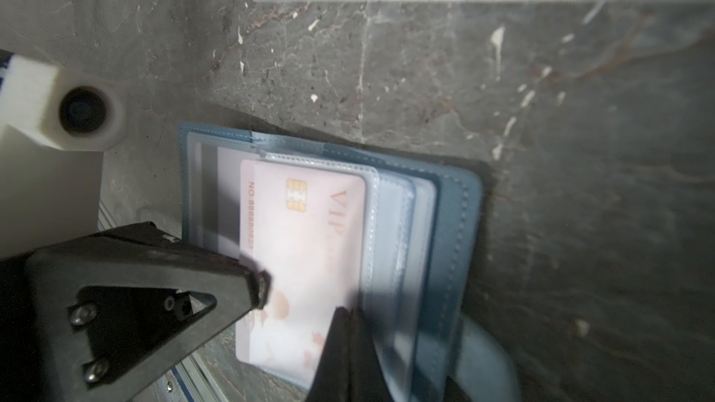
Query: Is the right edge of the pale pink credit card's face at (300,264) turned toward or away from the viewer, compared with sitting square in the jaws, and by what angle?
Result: 25 deg toward
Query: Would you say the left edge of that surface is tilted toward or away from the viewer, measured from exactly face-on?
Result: away
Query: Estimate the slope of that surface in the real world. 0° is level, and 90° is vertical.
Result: 13 deg
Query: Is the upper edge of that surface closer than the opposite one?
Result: yes
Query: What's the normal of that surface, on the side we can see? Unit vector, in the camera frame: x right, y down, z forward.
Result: (-0.39, 0.22, -0.90)
